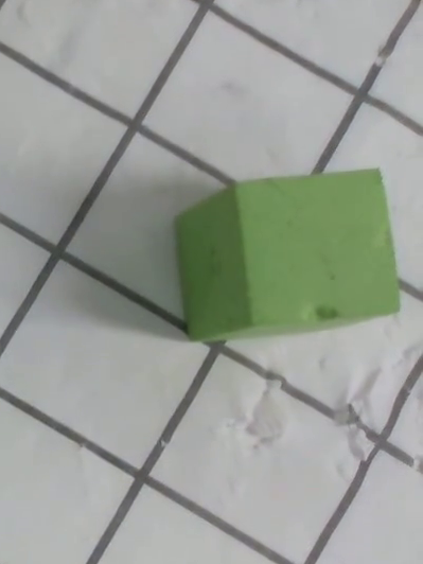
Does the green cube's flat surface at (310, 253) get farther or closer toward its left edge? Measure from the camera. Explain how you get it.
Normal (right, down, forward): [0.38, -0.18, -0.91]
Result: closer
